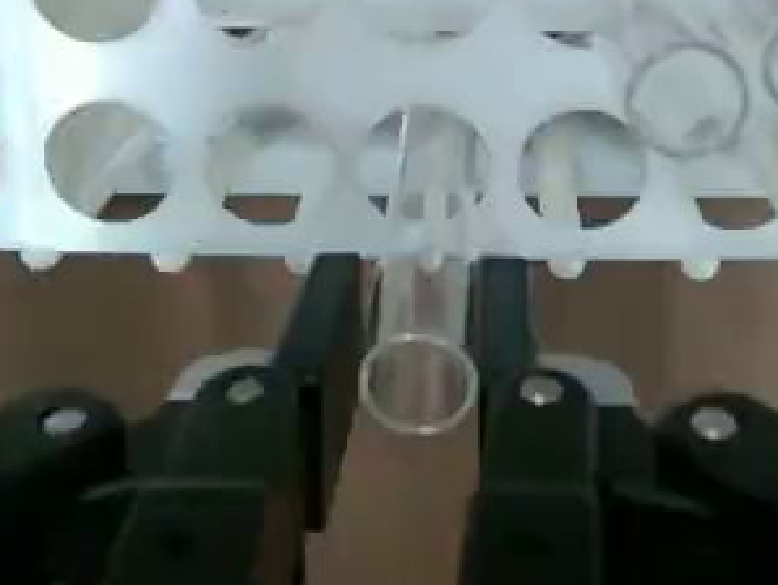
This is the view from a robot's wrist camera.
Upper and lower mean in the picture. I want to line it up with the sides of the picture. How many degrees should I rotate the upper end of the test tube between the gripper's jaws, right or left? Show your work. Ends: upper [444, 110]; lower [408, 434]
Result: Turn it 6 degrees left.
